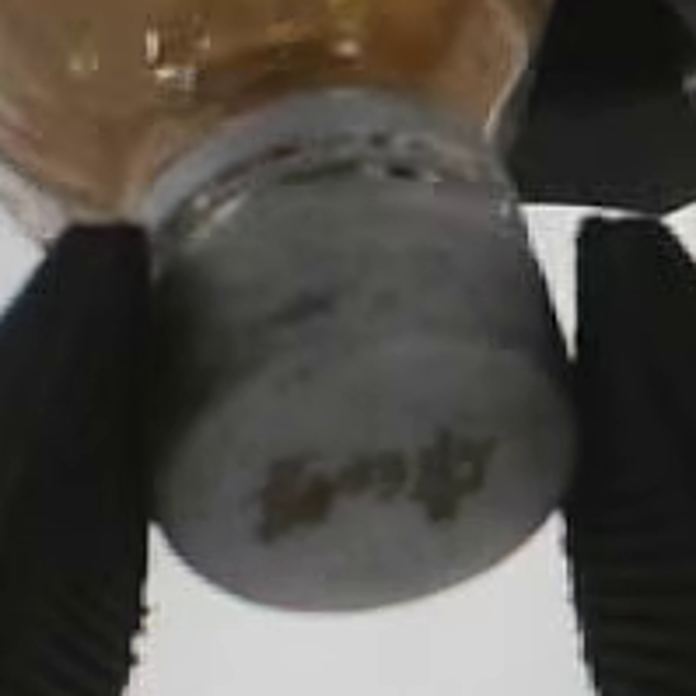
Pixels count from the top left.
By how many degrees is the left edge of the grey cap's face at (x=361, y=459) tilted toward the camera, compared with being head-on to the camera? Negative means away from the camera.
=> 5
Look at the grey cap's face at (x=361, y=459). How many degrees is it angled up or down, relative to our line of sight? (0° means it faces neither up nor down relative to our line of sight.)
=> down by 43°
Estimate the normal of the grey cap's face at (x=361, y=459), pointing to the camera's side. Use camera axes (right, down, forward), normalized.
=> [0.06, 0.63, -0.77]
